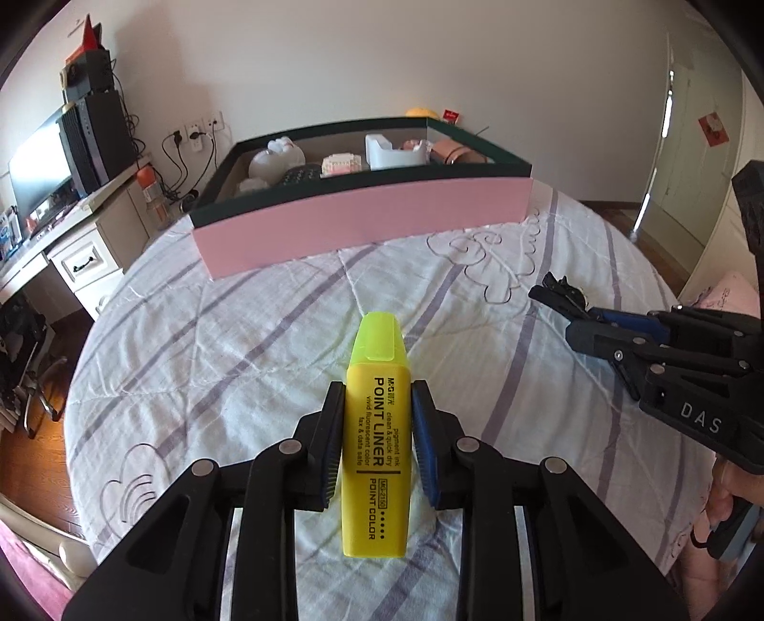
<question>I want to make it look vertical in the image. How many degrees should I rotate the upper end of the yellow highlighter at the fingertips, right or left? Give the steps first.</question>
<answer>Ends: upper [379, 311]; lower [375, 558]
Result: Turn it left by 1°</answer>
